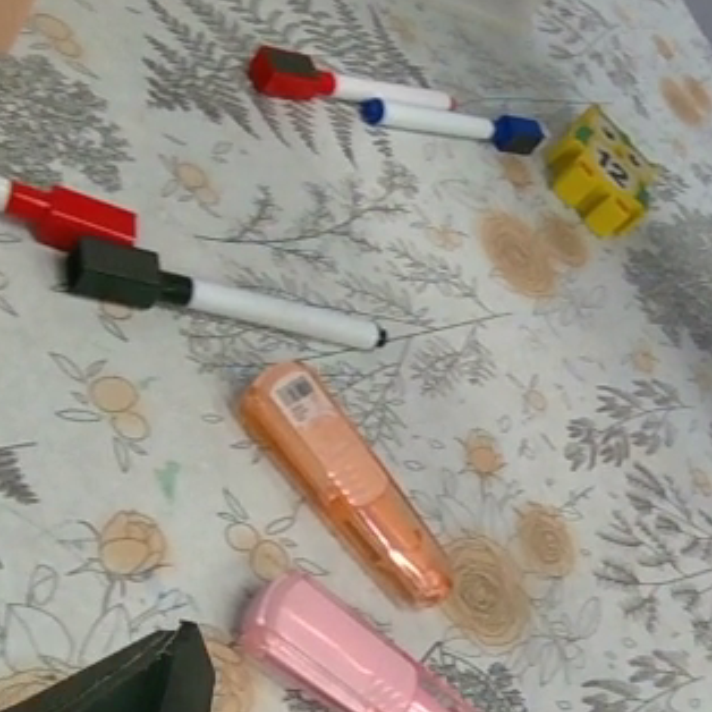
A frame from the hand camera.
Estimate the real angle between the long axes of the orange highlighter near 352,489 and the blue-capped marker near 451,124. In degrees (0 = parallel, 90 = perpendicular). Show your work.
Ends: upper 259,375; lower 442,600
Axis, lower to upper (right, down, forward): (-0.62, -0.79, 0.05)
Other ends: right 543,138; left 358,110
Other axis, left to right: (0.78, -0.07, 0.63)
Result: 67°
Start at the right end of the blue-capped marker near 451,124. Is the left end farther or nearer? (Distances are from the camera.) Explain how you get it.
Ends: left 358,110; right 543,138
Axis, right to left (right, down, forward): (-0.78, 0.07, -0.63)
Result: nearer
